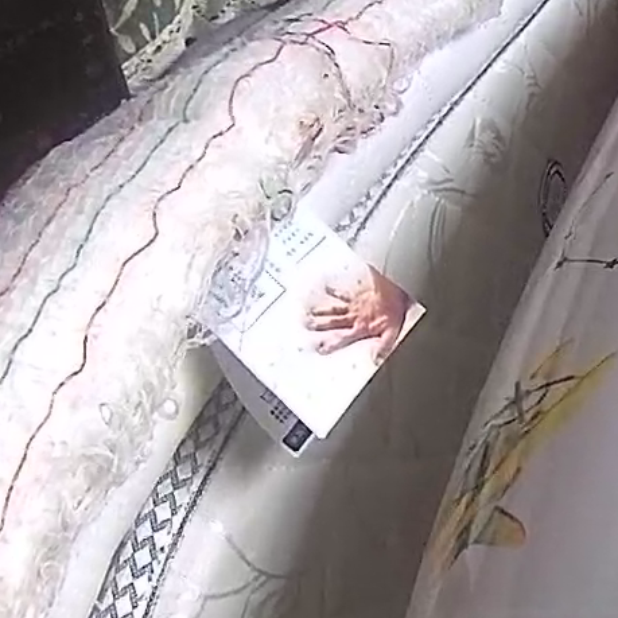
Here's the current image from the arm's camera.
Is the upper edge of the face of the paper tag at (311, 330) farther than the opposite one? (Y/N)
Y
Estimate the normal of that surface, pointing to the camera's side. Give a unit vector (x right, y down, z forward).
x=0.35, y=-0.56, z=-0.75
